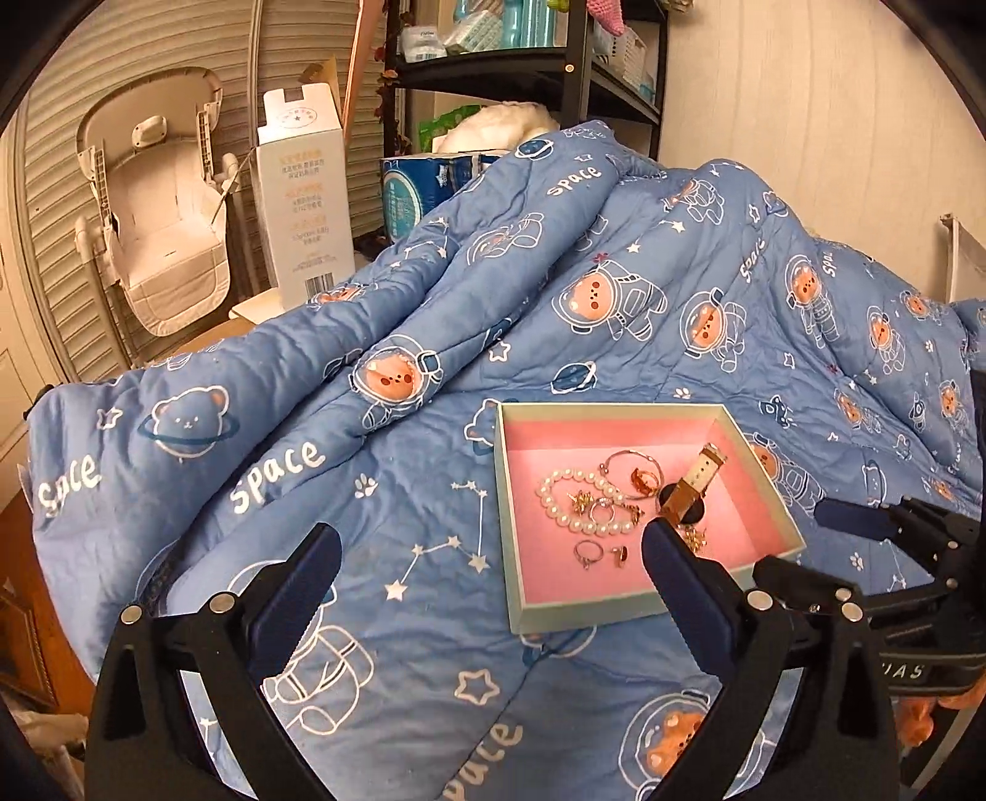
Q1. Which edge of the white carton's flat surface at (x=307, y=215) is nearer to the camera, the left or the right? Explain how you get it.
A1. Normal (right, down, forward): (0.60, 0.53, -0.60)
Result: Left.

